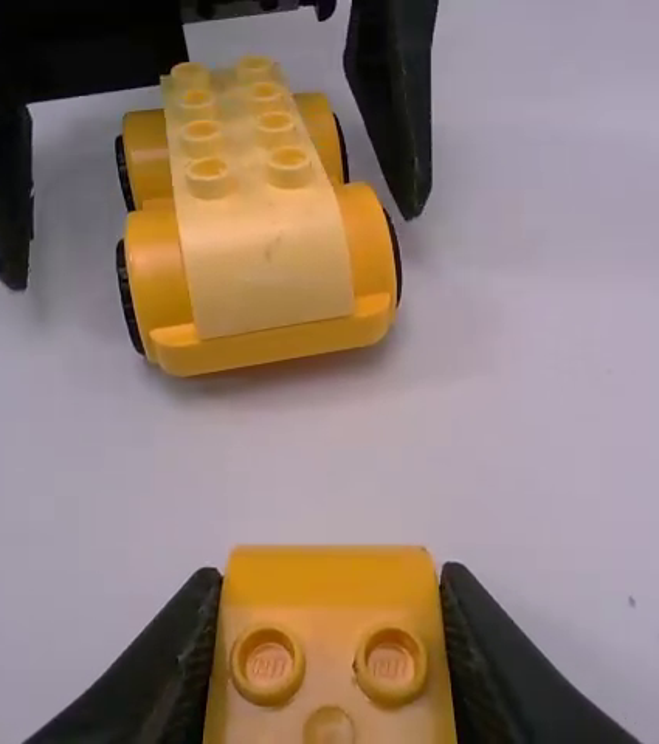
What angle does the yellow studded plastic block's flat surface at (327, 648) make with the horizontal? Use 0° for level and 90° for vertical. 3°.
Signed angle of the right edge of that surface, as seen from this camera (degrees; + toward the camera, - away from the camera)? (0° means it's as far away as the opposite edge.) -2
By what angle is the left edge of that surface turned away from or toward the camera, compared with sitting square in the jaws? Toward by 3°.
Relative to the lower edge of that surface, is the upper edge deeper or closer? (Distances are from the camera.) Deeper.
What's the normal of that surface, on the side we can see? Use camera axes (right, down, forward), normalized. (0.03, -0.68, -0.73)
